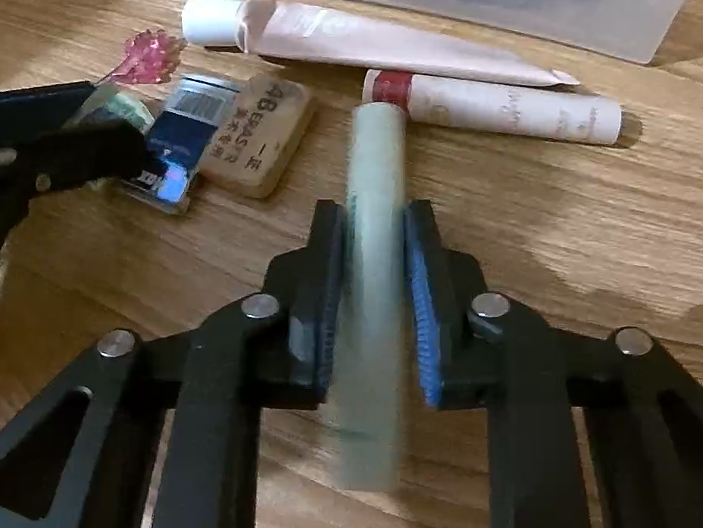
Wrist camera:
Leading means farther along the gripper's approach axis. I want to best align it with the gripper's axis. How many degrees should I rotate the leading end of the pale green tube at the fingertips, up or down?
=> Turn it 39 degrees down.
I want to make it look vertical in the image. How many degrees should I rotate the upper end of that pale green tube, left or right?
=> Turn it 2 degrees left.
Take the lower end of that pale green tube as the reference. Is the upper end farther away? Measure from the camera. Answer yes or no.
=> Yes.
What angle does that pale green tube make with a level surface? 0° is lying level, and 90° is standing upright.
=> 2 degrees.
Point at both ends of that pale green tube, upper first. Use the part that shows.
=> (378, 102) and (363, 492)
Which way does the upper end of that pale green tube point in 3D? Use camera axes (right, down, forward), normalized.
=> (0.05, -0.96, 0.27)
